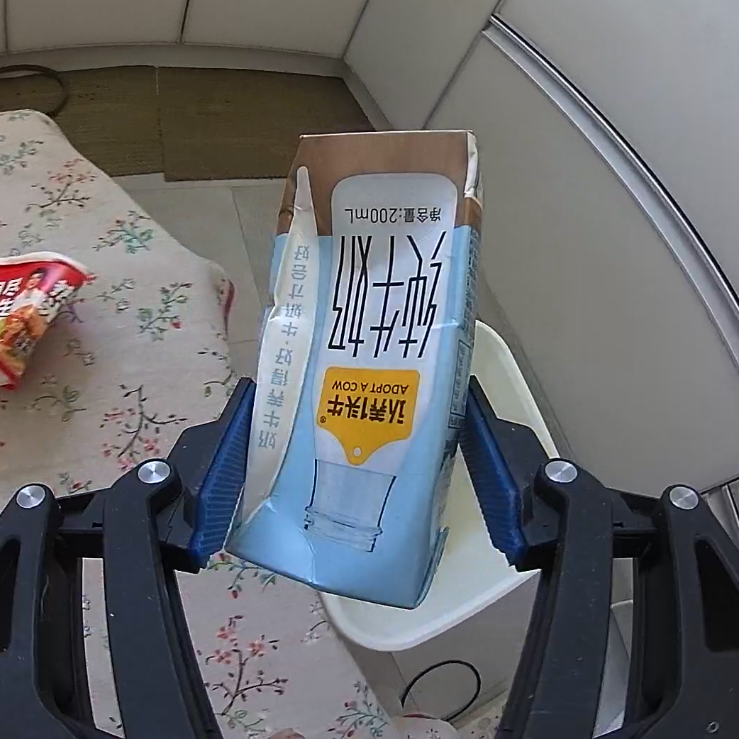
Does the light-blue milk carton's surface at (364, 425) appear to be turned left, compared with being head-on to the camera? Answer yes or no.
yes
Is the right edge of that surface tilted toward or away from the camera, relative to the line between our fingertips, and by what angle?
toward the camera by 24°
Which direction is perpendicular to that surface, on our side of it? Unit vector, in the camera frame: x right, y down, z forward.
(-0.37, -0.15, -0.92)
